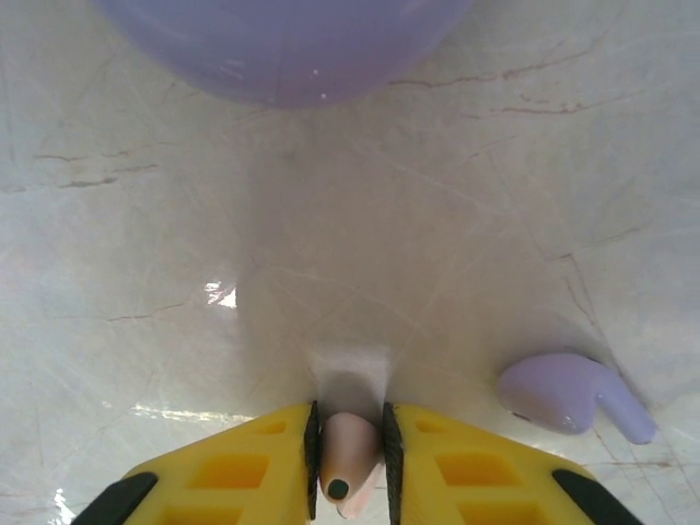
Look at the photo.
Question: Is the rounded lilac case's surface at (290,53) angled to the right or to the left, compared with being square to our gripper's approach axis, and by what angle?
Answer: Left by 4 degrees.

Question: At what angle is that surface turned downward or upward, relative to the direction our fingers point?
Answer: Down by 1 degree.

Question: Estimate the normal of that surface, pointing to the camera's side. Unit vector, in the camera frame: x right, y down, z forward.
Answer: (-0.06, 0.46, -0.89)

